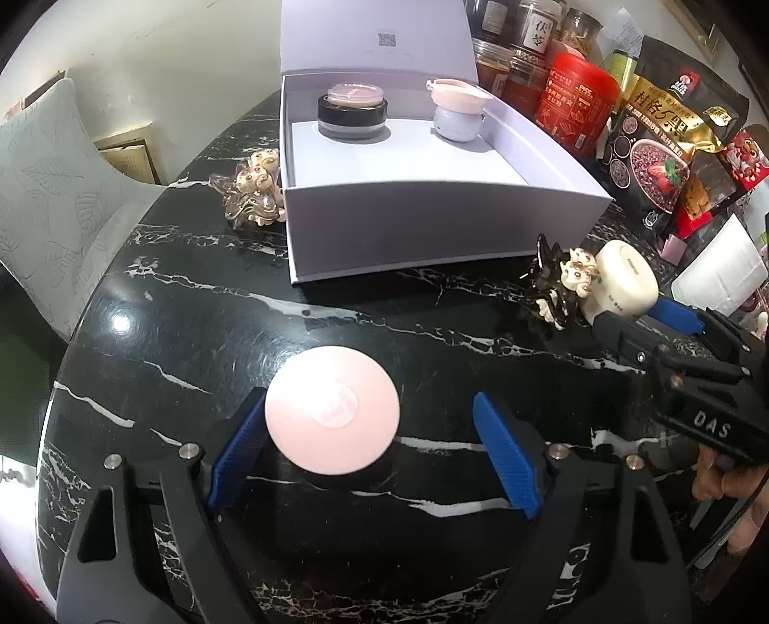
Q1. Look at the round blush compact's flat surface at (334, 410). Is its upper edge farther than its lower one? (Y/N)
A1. Y

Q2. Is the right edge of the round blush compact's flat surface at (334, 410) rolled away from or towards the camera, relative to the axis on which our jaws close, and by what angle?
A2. 6° away from the camera

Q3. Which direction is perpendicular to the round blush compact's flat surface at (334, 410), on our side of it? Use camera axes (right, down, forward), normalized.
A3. (0.15, -0.52, -0.84)

